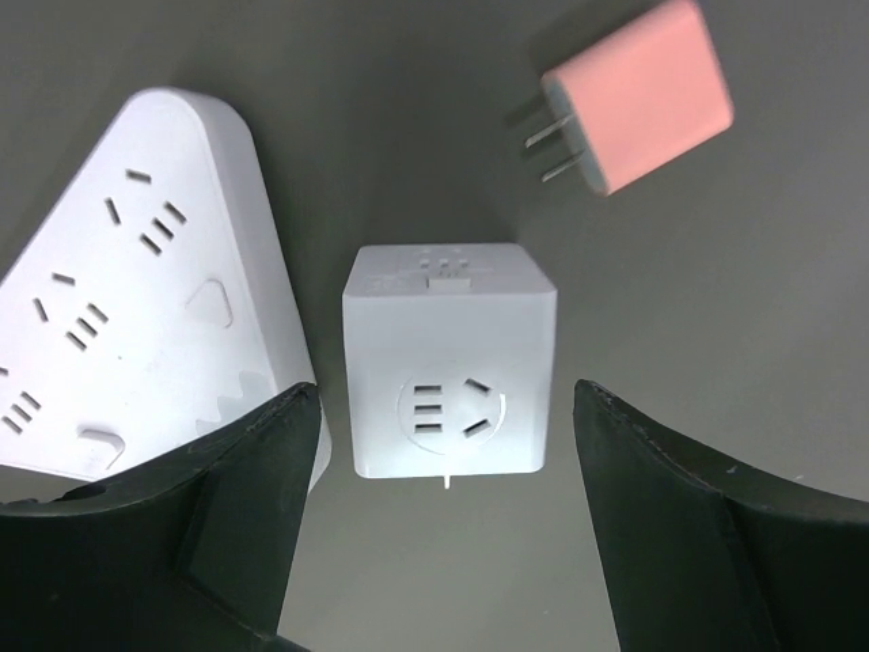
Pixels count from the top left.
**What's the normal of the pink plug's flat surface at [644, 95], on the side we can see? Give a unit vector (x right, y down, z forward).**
[0.03, 0.39, -0.92]

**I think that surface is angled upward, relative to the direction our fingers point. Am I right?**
yes

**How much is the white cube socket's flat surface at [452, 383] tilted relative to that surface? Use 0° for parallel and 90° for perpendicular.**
3°

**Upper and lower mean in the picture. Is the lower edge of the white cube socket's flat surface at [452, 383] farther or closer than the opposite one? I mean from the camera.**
farther

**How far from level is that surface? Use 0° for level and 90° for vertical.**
1°

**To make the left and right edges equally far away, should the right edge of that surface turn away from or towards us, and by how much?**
turn it towards us by 5°

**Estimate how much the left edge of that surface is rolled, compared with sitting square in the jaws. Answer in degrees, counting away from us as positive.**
-4

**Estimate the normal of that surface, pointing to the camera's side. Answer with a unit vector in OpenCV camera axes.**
[0.04, 0.35, -0.93]

